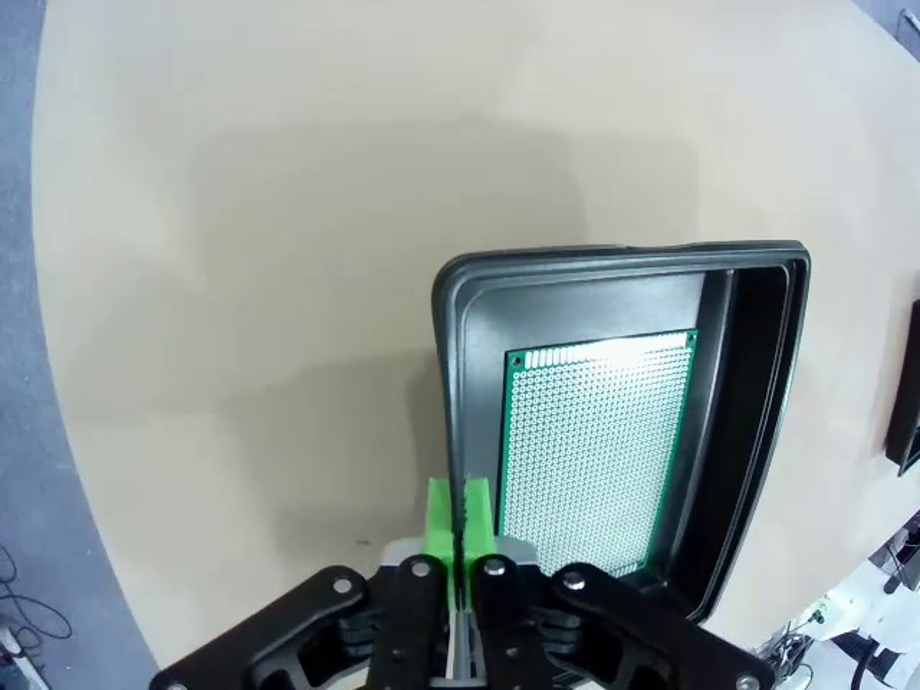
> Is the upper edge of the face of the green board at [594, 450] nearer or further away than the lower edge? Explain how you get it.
Normal (right, down, forward): (0.30, 0.35, -0.89)
Result: nearer
